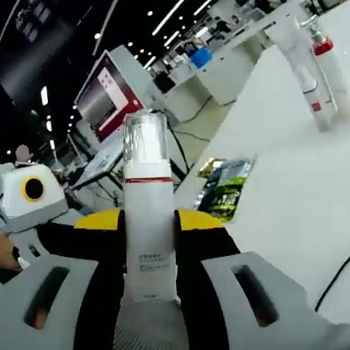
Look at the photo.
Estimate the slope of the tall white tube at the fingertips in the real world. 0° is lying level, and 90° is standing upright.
43°.

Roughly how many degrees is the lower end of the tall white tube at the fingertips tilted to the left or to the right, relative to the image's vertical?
Right by 2°.

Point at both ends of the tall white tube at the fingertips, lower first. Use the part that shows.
<153, 301> and <146, 114>

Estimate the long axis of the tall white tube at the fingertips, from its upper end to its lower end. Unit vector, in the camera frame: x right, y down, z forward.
[0.07, 0.99, -0.10]

